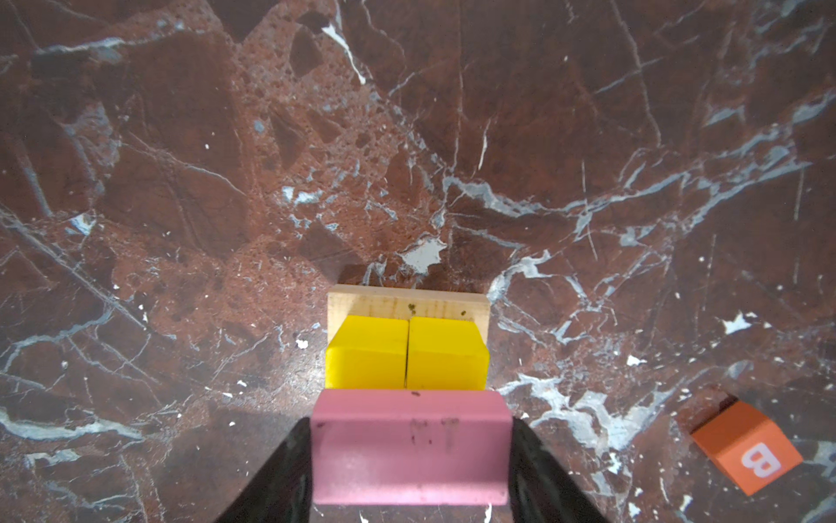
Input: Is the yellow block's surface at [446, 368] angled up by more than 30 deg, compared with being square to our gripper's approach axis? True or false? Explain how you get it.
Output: Normal (right, down, forward): (0.00, 0.16, -0.99)
Fingers: (-0.04, -0.44, 0.89)
Result: False.
